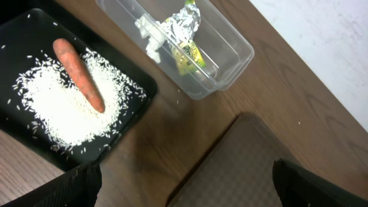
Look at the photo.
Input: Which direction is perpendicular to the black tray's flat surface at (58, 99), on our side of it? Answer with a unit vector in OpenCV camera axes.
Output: [0.36, -0.30, -0.88]
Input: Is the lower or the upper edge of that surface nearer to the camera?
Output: The lower edge
